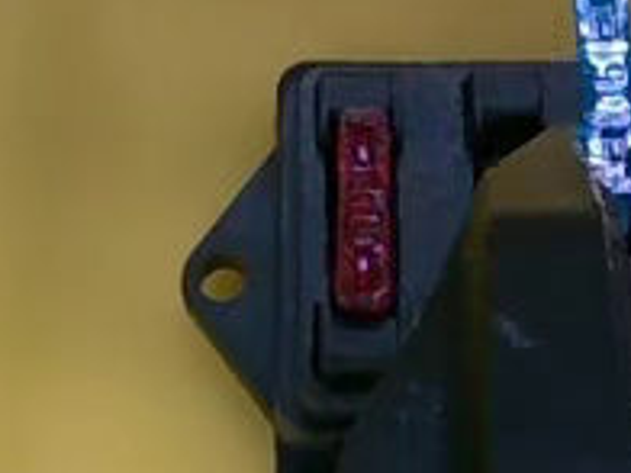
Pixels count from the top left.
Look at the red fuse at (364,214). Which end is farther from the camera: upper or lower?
upper
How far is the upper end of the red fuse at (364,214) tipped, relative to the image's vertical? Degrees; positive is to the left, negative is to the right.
0
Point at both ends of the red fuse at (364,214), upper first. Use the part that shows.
(364,110) and (365,320)
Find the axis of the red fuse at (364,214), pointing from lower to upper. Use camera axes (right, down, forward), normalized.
[0.01, -0.95, 0.30]
